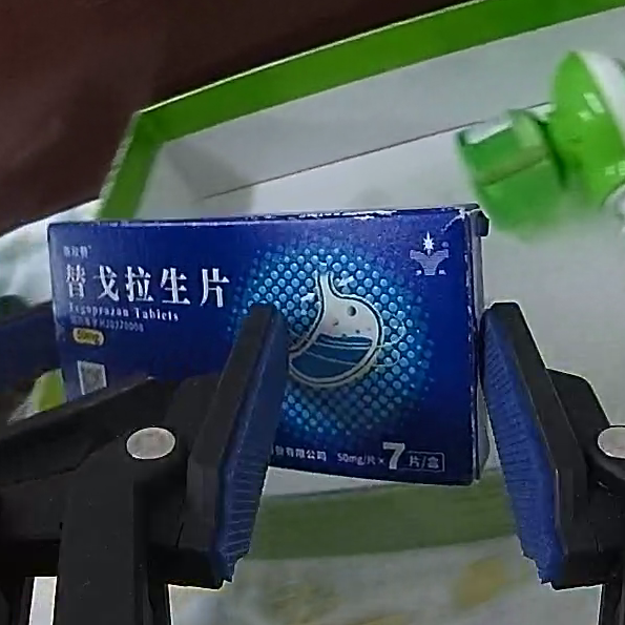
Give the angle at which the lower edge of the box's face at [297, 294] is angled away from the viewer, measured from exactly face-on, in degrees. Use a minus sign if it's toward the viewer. 5
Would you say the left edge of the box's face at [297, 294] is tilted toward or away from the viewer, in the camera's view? Away
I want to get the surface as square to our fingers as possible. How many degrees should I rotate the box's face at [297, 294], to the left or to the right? Turn it 23° right
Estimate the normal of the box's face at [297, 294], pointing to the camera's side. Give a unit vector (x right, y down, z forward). (-0.45, 0.10, -0.89)
